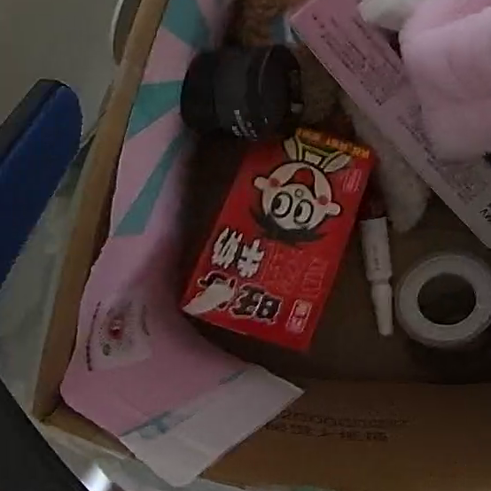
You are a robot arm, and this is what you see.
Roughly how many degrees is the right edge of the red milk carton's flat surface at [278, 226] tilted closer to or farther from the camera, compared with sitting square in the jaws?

Farther by 6 degrees.

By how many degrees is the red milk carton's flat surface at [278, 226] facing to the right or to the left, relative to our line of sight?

Right by 3 degrees.

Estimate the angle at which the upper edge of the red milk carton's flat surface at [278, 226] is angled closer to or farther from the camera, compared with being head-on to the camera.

Closer by 3 degrees.

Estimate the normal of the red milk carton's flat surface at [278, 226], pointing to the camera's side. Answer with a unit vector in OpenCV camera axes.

x=0.00, y=0.09, z=-1.00

